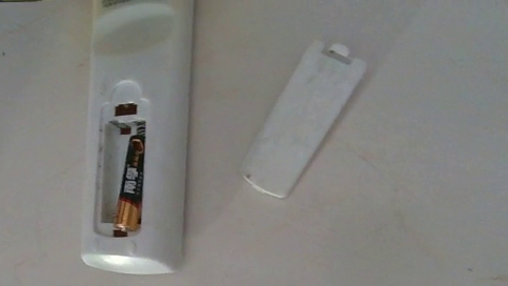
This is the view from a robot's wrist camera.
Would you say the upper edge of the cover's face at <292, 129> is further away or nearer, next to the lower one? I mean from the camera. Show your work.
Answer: Normal (right, down, forward): x=-0.28, y=-0.22, z=-0.94
Result: Further away.
